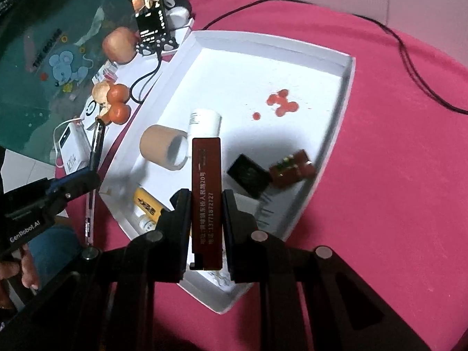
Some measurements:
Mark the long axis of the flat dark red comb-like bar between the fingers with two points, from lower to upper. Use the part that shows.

x=208, y=270 and x=206, y=137

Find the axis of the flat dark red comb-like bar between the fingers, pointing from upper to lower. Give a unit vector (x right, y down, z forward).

x=0.05, y=0.97, z=-0.22

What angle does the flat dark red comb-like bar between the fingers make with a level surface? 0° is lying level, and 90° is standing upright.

0 deg

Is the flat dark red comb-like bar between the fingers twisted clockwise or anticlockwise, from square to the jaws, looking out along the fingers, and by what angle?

1 deg anticlockwise

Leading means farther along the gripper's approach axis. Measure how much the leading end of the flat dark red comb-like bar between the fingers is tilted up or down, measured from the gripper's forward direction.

53 deg up

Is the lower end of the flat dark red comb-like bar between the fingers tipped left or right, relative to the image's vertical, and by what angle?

1 deg right

